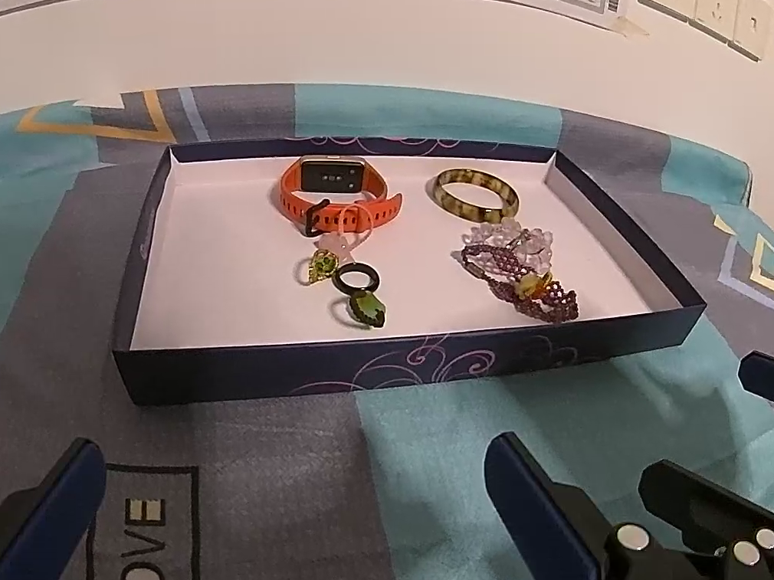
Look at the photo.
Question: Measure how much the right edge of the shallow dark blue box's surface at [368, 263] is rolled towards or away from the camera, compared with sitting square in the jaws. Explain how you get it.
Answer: Normal (right, down, forward): (0.16, -0.75, -0.65)
Line between the fingertips: (0.98, 0.01, 0.21)
Result: Away from the camera by 1°.

